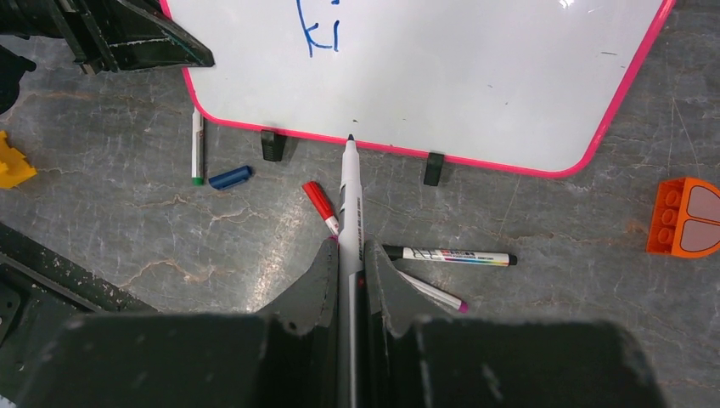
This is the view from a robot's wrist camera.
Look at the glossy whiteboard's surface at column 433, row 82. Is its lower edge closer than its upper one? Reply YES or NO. NO
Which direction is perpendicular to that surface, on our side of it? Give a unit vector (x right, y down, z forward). (-0.27, 0.64, -0.72)
